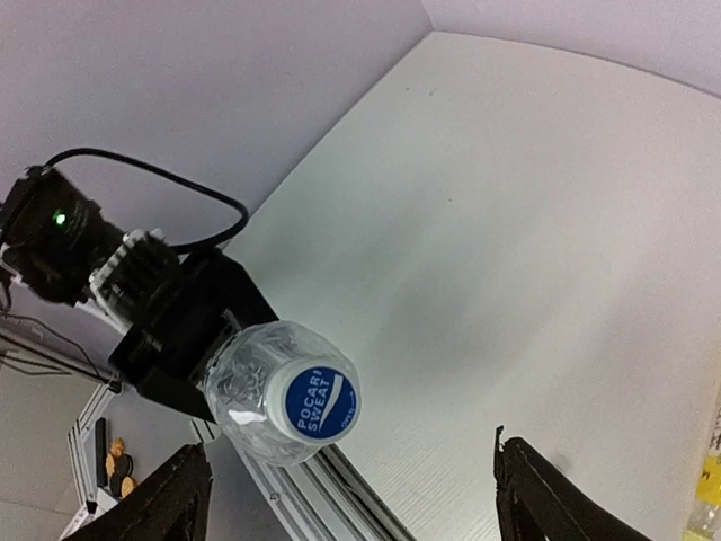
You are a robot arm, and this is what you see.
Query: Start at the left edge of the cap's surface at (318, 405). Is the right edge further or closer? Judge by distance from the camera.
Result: Further.
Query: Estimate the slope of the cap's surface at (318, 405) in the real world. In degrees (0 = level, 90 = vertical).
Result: 51°.
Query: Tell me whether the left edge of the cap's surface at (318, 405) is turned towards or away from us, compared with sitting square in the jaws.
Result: Towards us.
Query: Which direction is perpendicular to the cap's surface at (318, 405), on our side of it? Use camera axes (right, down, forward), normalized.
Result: [0.32, -0.14, -0.93]
